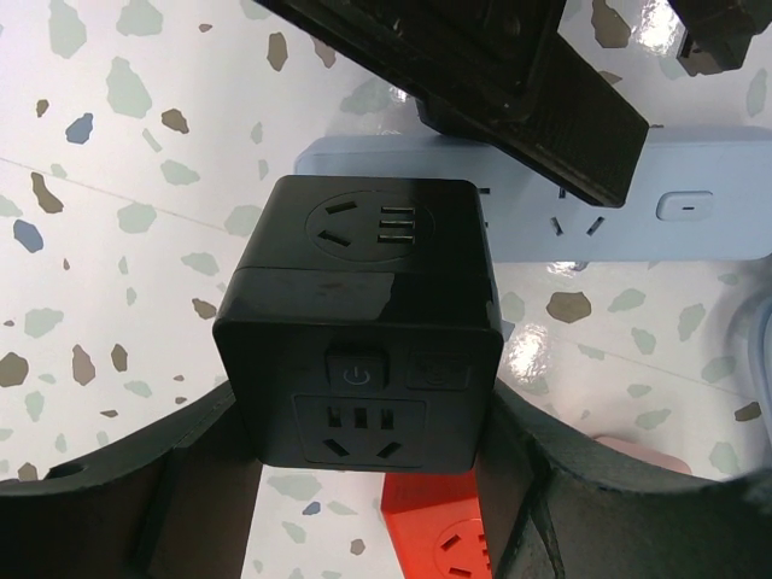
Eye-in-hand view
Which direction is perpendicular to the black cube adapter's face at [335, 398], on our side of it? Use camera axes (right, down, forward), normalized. (-0.05, 0.66, -0.75)
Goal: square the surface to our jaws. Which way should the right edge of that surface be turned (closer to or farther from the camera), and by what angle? Turn it 3° farther from the camera
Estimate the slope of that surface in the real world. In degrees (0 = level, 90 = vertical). 28°
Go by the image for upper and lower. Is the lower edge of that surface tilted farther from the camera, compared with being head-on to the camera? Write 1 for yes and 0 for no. 1
